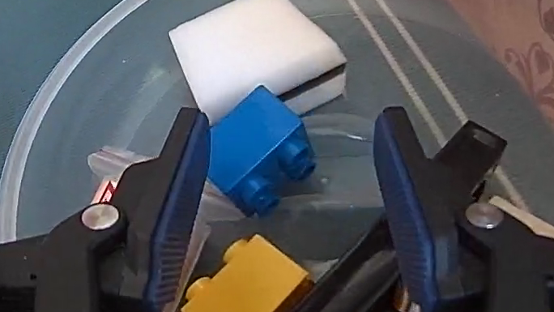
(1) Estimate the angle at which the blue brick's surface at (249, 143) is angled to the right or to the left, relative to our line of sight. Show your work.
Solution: Normal (right, down, forward): (-0.24, -0.33, -0.91)
Result: To the left by 18 degrees
